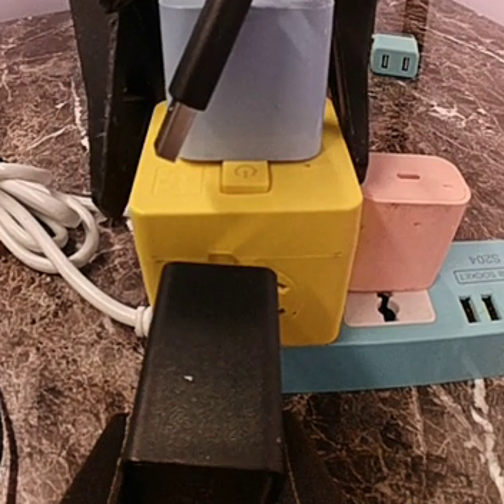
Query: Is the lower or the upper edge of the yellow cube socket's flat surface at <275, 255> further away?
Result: Lower
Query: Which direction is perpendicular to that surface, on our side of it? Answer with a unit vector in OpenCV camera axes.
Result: [0.05, 0.70, -0.71]
